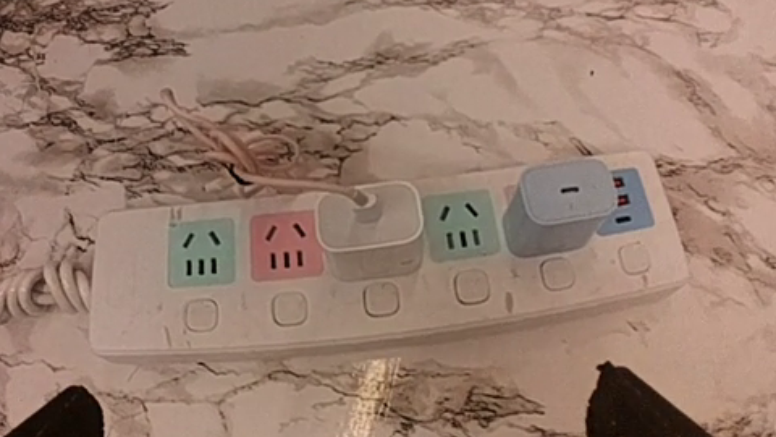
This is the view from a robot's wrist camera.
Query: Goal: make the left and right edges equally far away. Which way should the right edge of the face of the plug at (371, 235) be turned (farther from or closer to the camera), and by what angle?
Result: Turn it 3 degrees farther from the camera.
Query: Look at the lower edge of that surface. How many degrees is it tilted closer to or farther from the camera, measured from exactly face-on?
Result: 18 degrees closer to the camera.
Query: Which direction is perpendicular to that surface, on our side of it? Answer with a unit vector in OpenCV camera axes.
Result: x=-0.02, y=-0.34, z=-0.94
